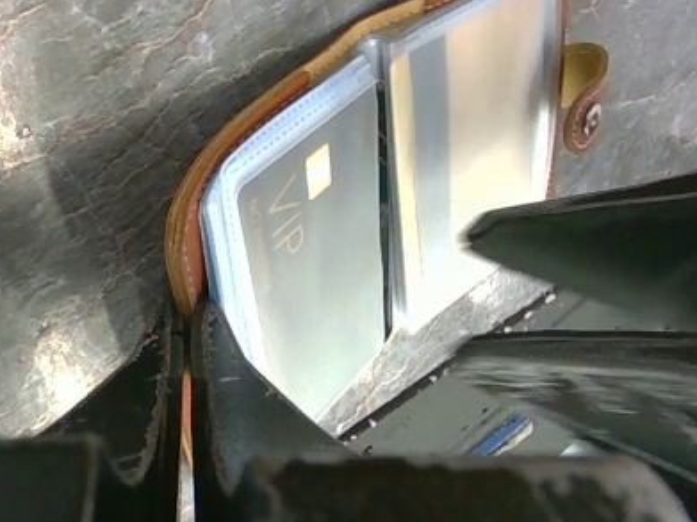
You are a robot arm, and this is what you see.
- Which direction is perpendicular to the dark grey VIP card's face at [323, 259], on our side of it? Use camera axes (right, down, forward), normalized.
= [0.82, 0.32, -0.48]
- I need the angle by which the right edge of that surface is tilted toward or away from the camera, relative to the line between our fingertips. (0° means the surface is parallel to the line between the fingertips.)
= 44° away
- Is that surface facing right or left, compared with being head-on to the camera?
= Right
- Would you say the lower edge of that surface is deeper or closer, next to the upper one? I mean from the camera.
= Deeper
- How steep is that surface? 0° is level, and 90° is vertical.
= 9°
